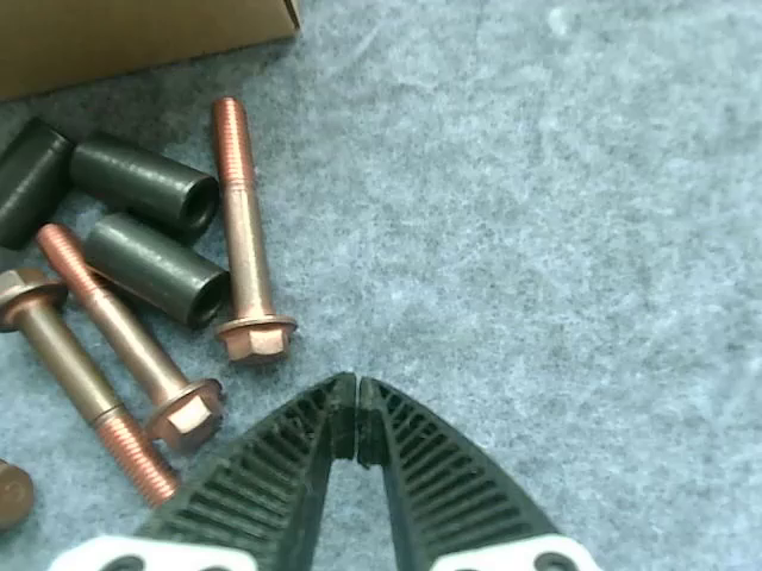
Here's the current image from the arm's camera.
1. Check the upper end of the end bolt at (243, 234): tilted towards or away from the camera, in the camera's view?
away from the camera
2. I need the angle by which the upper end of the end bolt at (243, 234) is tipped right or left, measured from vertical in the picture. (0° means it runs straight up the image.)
left by 7 deg
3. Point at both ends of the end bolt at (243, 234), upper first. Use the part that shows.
(224, 98) and (259, 361)
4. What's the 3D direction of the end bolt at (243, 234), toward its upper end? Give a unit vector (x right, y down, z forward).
x=-0.19, y=-0.94, z=0.27
